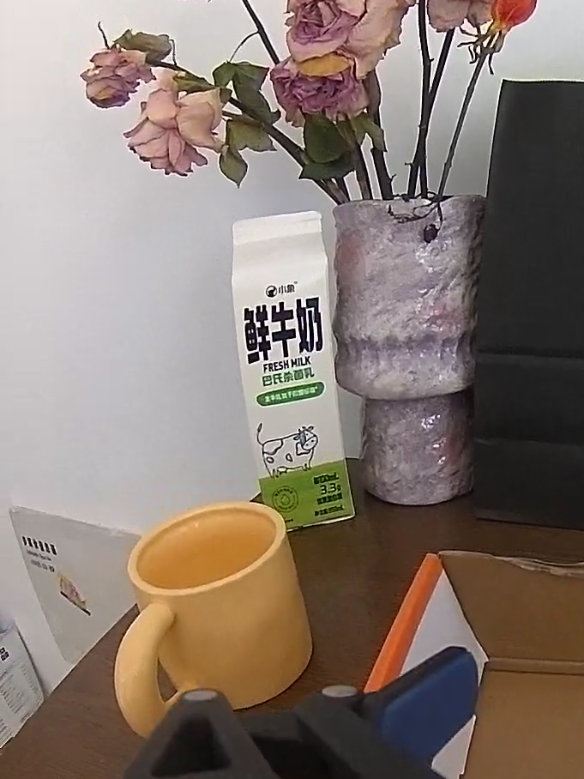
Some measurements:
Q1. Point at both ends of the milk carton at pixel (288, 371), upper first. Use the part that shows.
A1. (279, 215) and (311, 526)

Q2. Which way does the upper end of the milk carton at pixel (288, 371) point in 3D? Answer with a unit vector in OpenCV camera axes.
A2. [-0.14, -0.97, -0.20]

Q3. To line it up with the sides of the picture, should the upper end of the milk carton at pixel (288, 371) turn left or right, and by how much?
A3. turn it 6 degrees right

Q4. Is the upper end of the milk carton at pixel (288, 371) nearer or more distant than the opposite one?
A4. nearer

